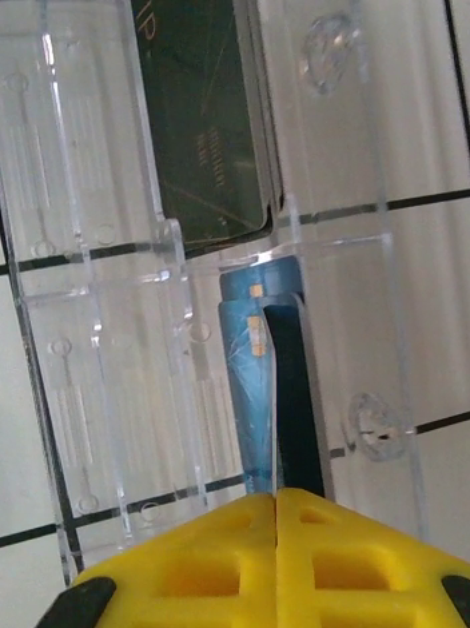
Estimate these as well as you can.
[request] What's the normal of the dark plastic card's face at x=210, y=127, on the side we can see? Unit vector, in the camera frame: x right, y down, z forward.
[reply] (-0.78, 0.13, -0.61)
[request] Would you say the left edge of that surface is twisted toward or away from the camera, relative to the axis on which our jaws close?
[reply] Away.
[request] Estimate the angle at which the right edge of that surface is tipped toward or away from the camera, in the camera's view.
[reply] 54° toward.
